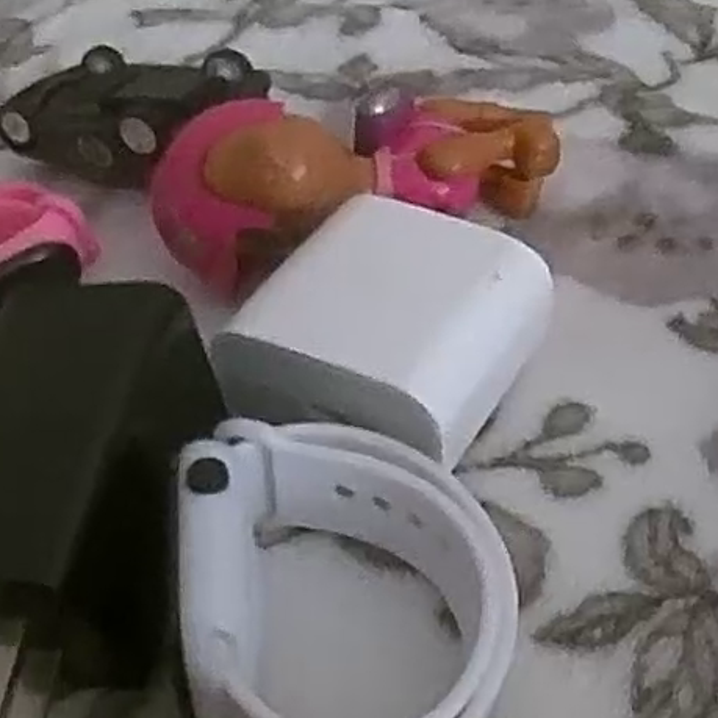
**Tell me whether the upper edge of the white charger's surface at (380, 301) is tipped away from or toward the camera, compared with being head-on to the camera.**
away from the camera

